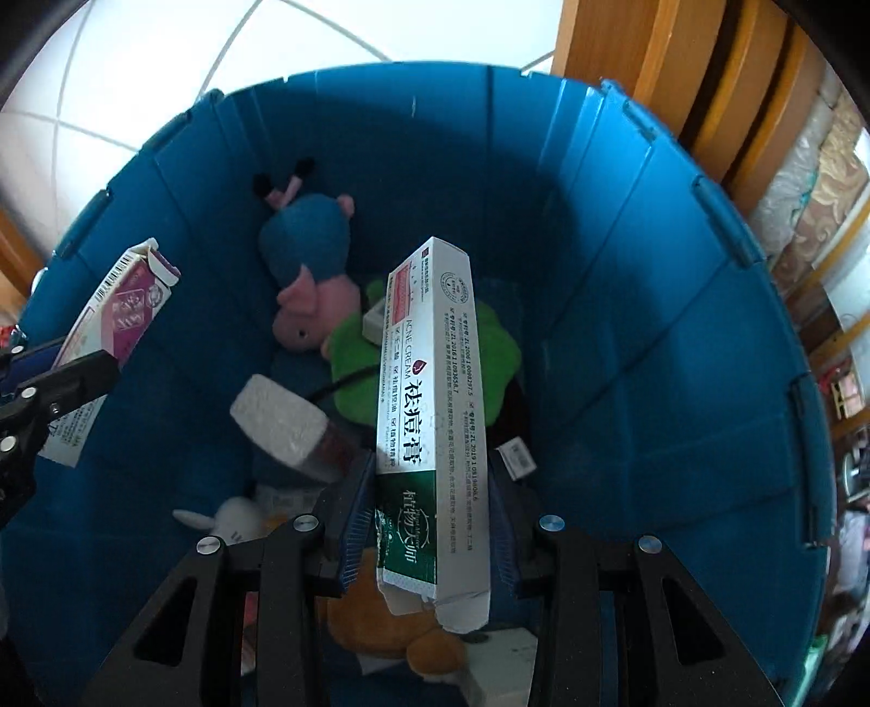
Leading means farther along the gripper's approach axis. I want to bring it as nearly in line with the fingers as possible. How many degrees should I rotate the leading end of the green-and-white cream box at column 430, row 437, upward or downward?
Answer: Turn it downward by 45°.
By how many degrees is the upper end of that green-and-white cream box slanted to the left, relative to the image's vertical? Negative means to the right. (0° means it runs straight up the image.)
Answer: 2
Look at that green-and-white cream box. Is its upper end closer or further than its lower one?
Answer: Further.
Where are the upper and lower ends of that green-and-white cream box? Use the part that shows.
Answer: column 423, row 237 and column 437, row 635
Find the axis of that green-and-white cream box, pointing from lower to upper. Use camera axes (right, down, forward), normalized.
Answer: (-0.04, -0.85, 0.53)
